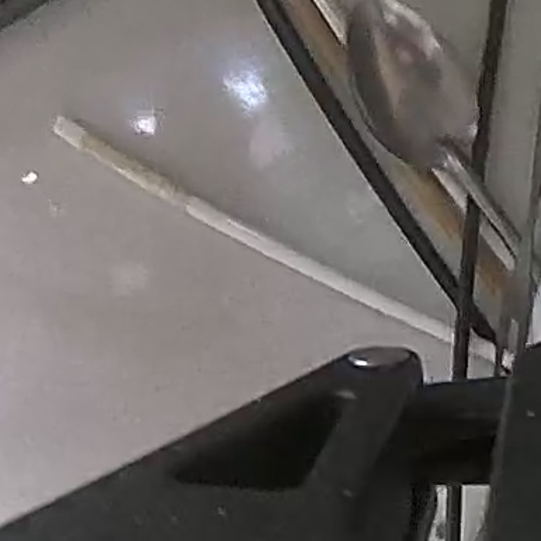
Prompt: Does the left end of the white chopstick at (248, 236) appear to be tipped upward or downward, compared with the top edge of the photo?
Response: Up

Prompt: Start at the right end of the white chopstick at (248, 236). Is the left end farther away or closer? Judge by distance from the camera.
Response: Farther away

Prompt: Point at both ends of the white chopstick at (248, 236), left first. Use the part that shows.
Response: (54, 123) and (452, 338)

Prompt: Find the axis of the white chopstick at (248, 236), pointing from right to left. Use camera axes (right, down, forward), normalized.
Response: (-0.81, -0.39, 0.43)

